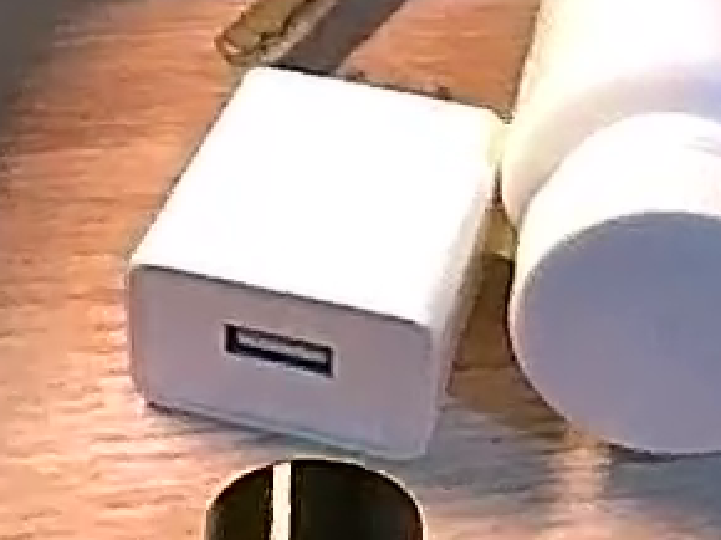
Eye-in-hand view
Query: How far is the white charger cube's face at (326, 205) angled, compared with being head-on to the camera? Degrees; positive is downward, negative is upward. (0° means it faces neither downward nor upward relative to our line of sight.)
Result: -52
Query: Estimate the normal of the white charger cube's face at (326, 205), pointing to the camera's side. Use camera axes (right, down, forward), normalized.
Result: [0.05, -0.76, -0.65]
